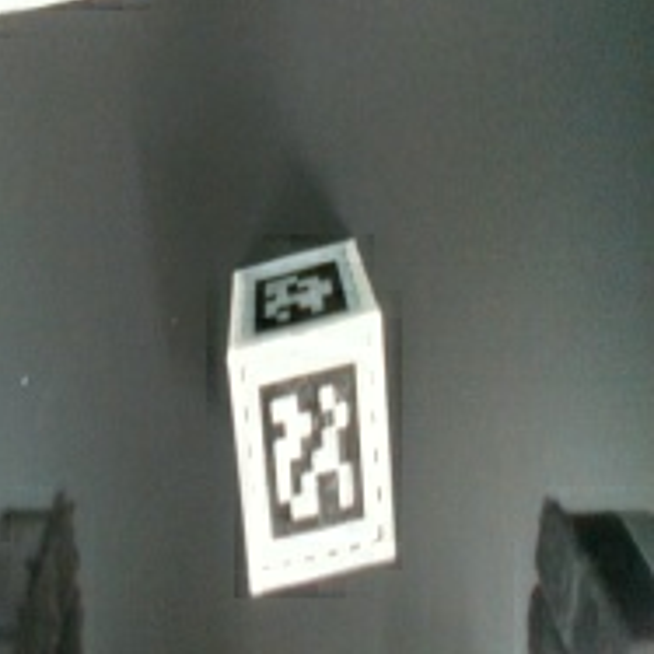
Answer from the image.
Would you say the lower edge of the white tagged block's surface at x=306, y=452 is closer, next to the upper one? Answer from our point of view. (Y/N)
N

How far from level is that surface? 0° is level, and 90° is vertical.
2°

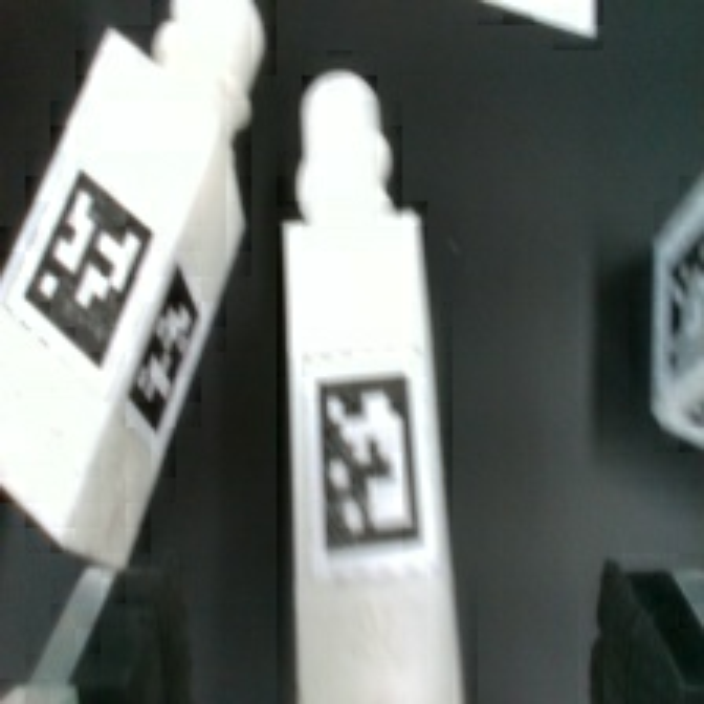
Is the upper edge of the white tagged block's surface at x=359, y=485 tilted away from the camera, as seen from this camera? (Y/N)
Y

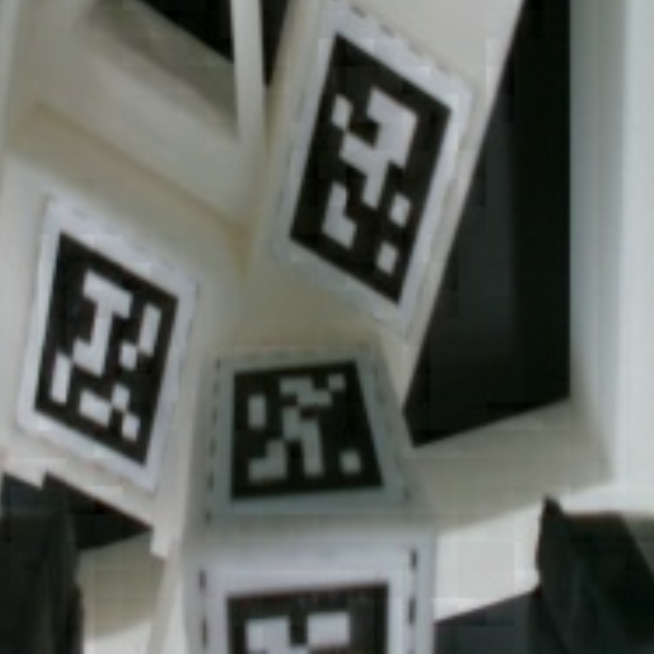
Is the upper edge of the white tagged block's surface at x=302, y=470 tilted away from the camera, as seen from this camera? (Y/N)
Y

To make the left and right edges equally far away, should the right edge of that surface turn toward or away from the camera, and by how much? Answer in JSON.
{"turn": "none", "degrees": 0}

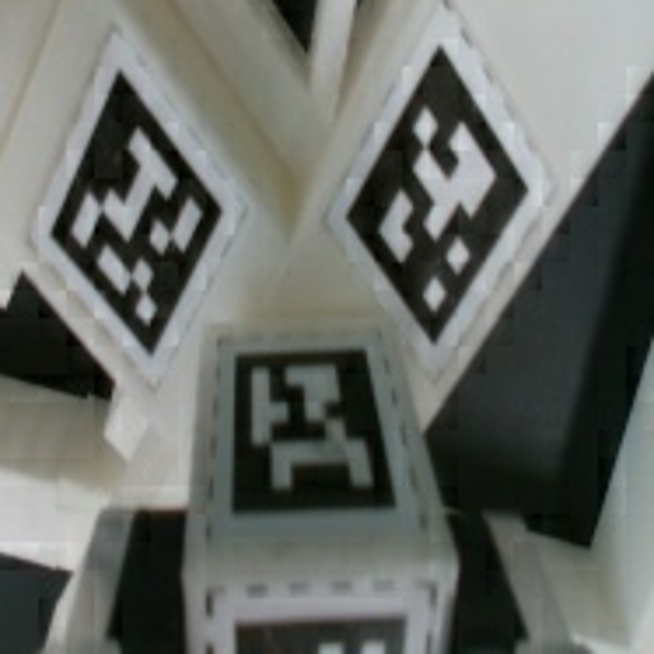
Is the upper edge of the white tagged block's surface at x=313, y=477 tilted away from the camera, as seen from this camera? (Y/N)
Y

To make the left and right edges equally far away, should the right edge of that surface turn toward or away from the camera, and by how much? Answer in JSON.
{"turn": "toward", "degrees": 3}

